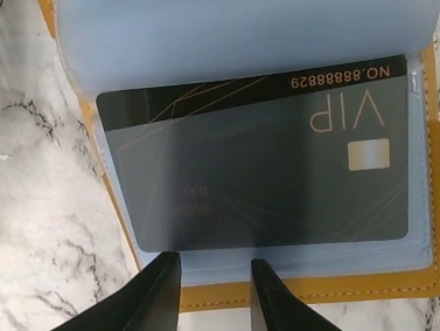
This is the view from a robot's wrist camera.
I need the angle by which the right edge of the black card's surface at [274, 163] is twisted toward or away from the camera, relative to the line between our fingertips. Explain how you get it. Normal (right, down, forward): [-0.18, 0.34, -0.92]
Line between the fingertips: [1.00, -0.01, -0.03]
Result: Toward by 9°.
